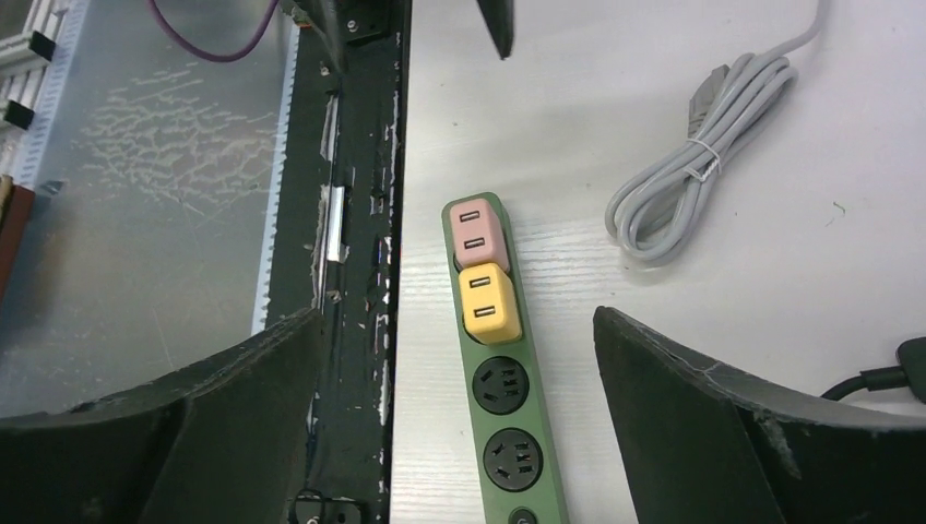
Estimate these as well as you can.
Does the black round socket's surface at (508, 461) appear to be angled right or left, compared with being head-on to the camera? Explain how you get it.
Normal (right, down, forward): (-0.26, -0.32, -0.91)
Result: Left

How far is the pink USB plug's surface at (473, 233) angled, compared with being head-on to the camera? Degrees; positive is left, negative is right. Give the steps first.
Normal (right, down, forward): (-0.29, -0.28, -0.92)
Result: 17

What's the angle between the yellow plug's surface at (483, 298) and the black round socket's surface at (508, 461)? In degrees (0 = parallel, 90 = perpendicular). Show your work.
Normal (right, down, forward): (-0.31, -0.32, -0.90)
Other normal: (-0.26, -0.32, -0.91)
Result: 3 degrees

